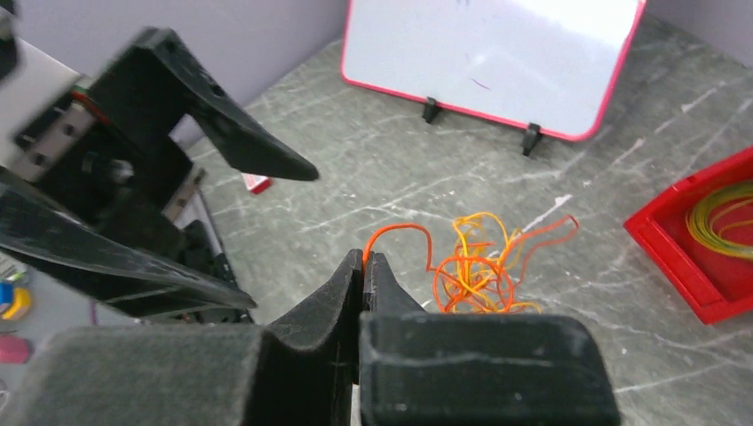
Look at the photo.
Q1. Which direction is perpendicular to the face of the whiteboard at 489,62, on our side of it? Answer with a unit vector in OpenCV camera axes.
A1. (-0.64, 0.17, -0.75)

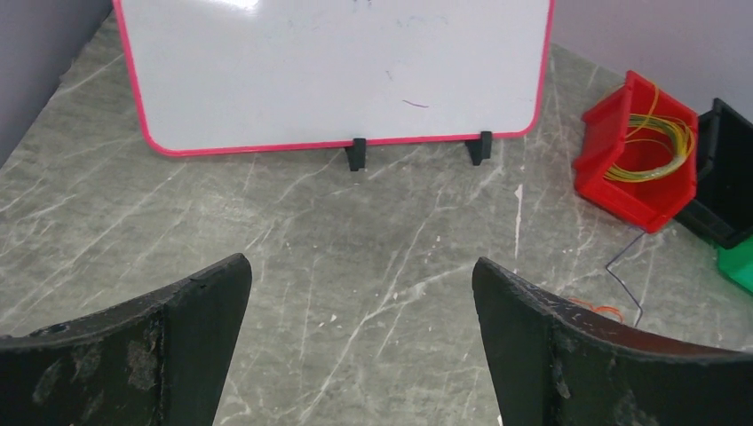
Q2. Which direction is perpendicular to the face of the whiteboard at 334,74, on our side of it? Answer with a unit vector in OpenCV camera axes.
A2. (0.27, 0.34, -0.90)

